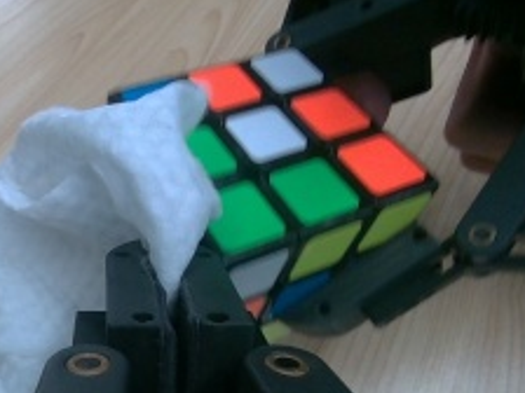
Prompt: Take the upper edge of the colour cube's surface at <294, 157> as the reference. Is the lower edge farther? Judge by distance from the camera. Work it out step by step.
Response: Normal (right, down, forward): x=0.21, y=-0.66, z=-0.72
Result: Nope.

